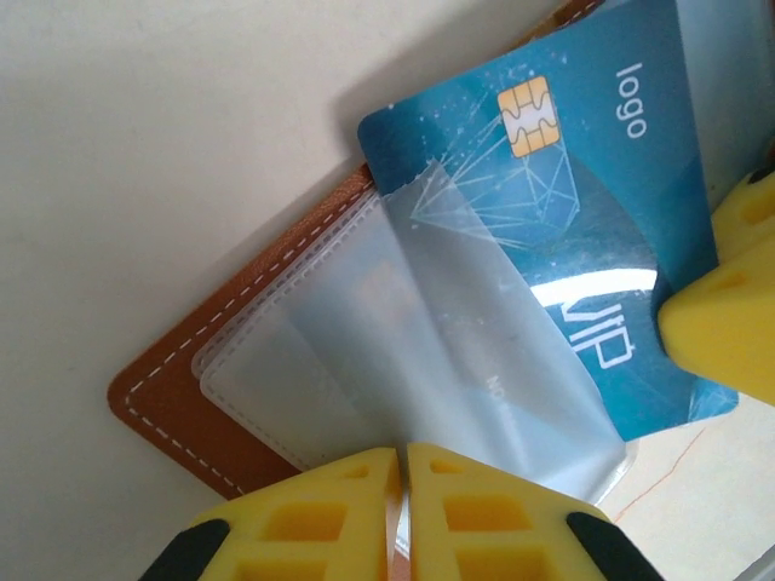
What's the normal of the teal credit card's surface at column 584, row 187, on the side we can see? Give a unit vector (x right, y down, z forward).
(0.13, 0.37, -0.92)
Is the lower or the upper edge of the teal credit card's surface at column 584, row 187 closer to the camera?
Upper.
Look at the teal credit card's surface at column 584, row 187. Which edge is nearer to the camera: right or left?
Left.
